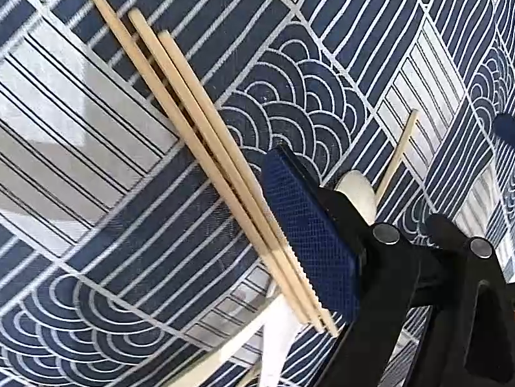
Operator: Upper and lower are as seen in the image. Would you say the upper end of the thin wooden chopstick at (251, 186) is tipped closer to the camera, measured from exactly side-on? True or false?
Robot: true
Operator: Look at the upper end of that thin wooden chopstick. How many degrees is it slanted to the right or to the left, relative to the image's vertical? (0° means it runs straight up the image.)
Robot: left by 28 degrees
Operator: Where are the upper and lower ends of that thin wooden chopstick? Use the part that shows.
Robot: (164, 31) and (327, 341)
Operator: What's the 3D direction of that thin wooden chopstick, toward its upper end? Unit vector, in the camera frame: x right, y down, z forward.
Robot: [-0.42, -0.77, -0.47]
